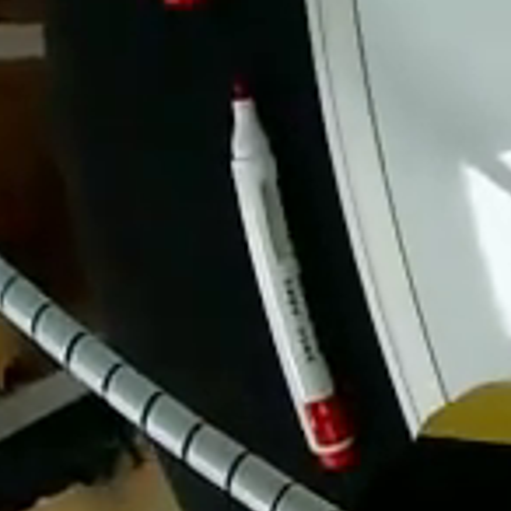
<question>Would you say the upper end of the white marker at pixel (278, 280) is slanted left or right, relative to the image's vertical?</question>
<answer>Left.</answer>
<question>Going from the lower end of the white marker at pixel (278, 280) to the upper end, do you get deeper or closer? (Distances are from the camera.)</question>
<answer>Closer.</answer>
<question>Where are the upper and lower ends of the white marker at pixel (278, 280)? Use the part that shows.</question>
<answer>(237, 85) and (342, 468)</answer>
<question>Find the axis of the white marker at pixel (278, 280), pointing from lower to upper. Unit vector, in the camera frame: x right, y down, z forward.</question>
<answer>[-0.23, -0.96, -0.18]</answer>
